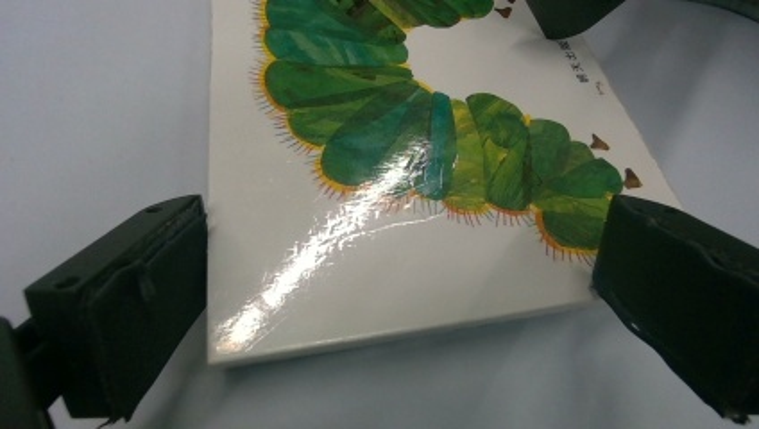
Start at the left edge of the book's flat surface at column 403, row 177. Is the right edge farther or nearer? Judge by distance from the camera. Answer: Farther
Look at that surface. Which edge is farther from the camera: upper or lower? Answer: The upper edge
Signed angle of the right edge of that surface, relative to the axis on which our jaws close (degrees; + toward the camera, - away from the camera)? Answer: -7
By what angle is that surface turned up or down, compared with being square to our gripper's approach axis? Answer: Up by 43 deg
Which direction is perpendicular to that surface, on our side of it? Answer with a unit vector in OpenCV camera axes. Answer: [0.11, -0.43, -0.90]
